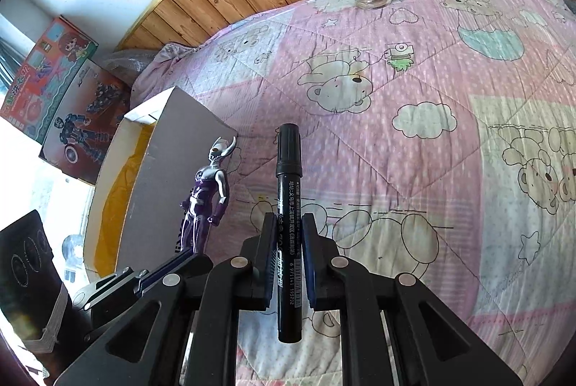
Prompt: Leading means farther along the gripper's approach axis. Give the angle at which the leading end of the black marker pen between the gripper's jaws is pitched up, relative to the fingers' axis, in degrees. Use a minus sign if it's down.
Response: 54

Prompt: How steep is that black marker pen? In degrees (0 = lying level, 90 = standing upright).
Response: 5 degrees

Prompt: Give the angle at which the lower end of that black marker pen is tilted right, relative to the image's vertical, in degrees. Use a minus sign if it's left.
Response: 0

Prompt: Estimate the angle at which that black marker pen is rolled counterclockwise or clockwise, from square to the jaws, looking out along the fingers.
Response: 0 degrees

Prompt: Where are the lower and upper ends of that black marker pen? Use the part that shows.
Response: x=290, y=343 and x=289, y=123

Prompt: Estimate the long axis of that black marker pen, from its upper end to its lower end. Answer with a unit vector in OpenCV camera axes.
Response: [0.00, 0.97, -0.23]

